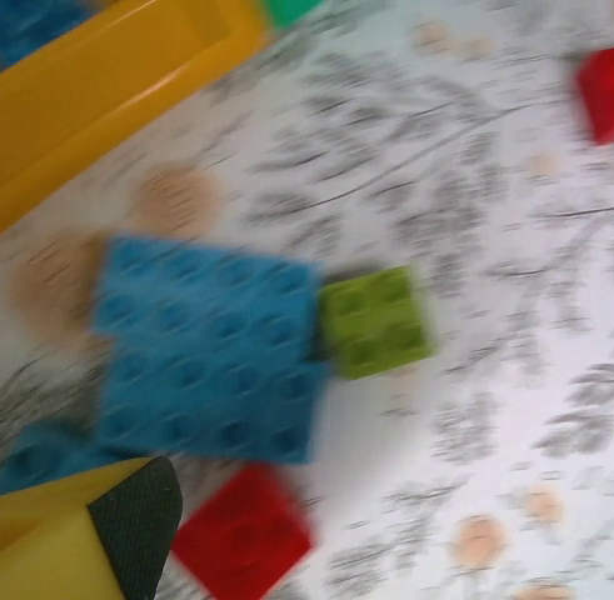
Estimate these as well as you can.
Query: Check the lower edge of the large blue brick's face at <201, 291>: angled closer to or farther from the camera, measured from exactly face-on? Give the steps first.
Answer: Normal (right, down, forward): (-0.04, -0.16, -0.99)
Result: closer
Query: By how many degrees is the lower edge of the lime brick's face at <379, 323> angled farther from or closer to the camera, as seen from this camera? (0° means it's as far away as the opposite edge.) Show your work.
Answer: Normal (right, down, forward): (-0.09, -0.14, -0.99)
Result: closer by 5°
